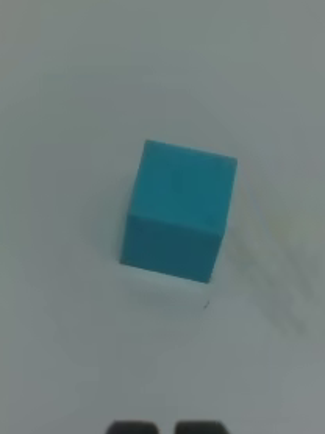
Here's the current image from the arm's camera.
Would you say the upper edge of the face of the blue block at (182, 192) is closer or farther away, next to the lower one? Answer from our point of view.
farther away
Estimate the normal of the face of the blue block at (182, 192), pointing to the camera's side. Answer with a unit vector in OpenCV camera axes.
[0.10, -0.55, -0.83]
